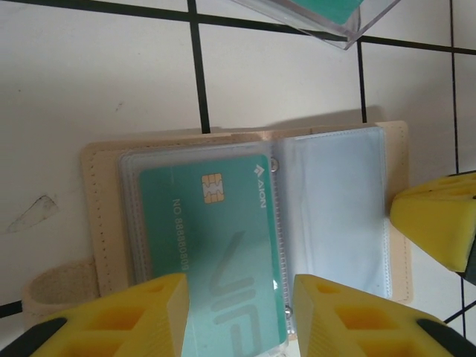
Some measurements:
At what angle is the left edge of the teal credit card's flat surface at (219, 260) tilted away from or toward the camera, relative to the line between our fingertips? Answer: toward by 27 degrees
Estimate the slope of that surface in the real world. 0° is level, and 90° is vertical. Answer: 1 degree
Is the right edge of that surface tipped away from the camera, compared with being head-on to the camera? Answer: yes
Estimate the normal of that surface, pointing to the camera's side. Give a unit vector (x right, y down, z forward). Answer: [0.46, 0.02, -0.89]
